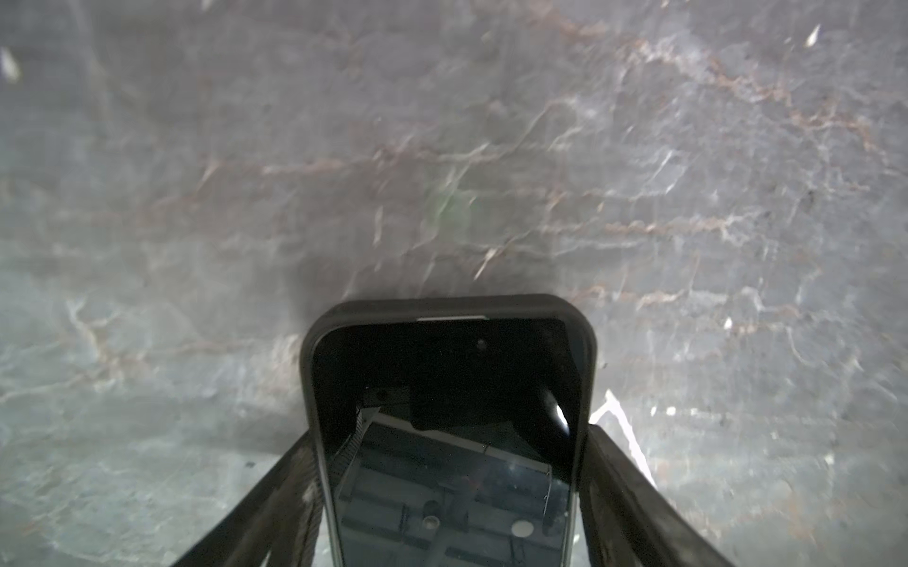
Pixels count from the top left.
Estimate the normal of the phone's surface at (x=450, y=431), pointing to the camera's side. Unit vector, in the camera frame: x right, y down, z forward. (0.07, 0.33, -0.94)
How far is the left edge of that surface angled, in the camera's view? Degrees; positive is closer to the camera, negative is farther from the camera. 5
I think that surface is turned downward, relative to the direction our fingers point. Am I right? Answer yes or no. No.
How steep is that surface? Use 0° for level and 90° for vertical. 4 degrees.
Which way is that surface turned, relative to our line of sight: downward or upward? Downward.
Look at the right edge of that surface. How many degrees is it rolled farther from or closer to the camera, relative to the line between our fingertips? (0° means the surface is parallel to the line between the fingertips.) 3 degrees farther from the camera.
